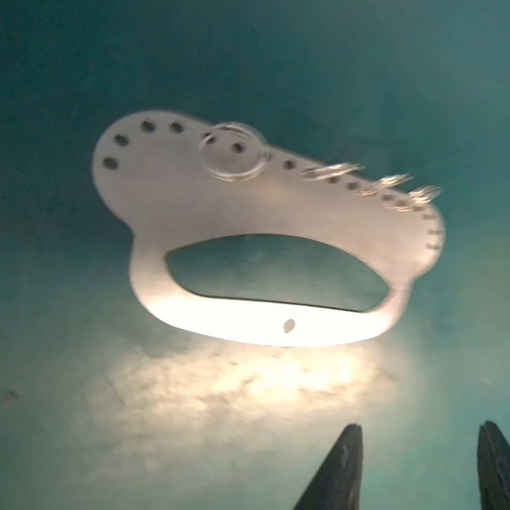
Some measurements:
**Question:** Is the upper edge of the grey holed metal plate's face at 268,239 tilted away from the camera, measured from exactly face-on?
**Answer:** no

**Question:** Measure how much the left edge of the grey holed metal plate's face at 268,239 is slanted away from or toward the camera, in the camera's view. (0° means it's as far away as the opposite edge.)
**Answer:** 6° toward

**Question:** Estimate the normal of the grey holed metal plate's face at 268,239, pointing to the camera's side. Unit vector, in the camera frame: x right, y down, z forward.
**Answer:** x=0.08, y=0.22, z=-0.97

